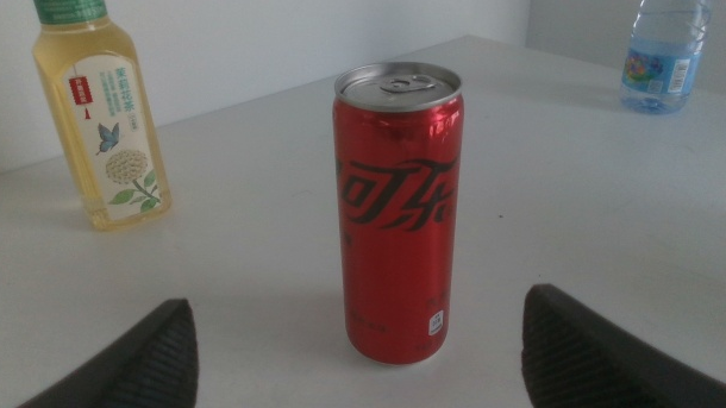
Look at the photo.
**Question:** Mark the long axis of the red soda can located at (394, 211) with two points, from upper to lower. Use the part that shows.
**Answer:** (396, 62) and (393, 363)

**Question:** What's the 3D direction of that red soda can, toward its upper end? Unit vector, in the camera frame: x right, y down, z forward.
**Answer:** [-0.02, -0.86, -0.52]

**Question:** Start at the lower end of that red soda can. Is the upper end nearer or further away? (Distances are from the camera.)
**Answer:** nearer

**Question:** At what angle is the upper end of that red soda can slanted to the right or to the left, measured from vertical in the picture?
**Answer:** 1° right

